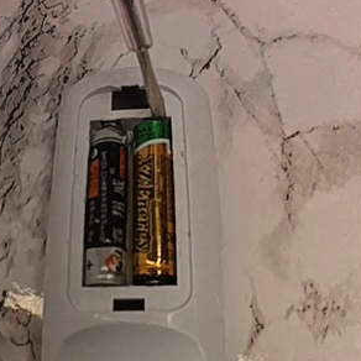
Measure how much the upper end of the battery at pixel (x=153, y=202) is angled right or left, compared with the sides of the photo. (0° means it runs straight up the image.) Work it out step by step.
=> Ends: upper (x=152, y=120); lower (x=153, y=284)
Result: 0 degrees
